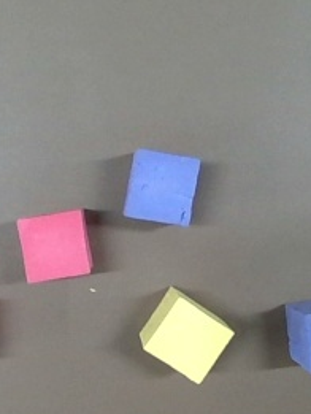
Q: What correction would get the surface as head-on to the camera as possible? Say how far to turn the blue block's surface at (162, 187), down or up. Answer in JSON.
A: {"turn": "up", "degrees": 1}
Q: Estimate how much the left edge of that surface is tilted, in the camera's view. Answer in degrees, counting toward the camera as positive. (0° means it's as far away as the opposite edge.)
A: 6
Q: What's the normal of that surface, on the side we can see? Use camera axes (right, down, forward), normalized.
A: x=0.08, y=0.05, z=-1.00
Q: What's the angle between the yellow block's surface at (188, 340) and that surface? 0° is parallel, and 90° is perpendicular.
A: 1°
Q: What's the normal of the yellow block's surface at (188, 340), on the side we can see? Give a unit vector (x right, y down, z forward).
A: x=0.09, y=0.03, z=-1.00
